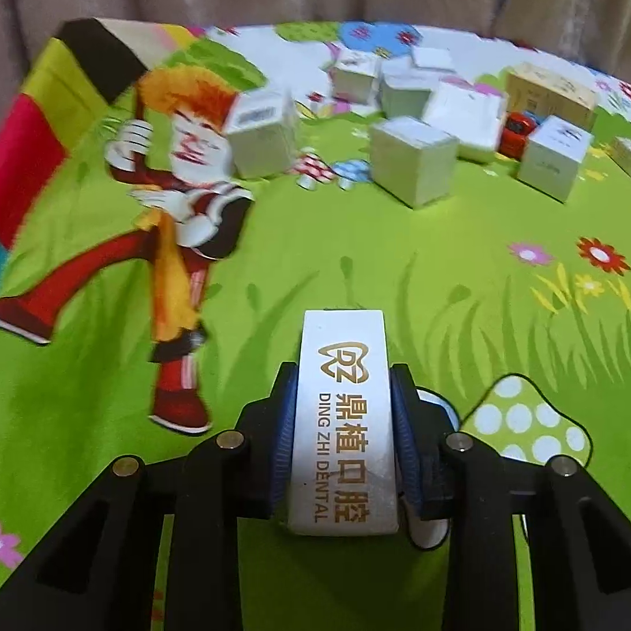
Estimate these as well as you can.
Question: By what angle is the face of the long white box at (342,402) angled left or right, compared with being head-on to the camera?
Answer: left by 2°

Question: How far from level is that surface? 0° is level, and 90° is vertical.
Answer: 2°

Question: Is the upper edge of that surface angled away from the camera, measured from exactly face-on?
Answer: yes

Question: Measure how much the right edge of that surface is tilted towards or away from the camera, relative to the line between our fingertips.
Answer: towards by 3°

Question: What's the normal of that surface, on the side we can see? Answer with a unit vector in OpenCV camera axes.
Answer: (-0.09, -0.63, -0.77)

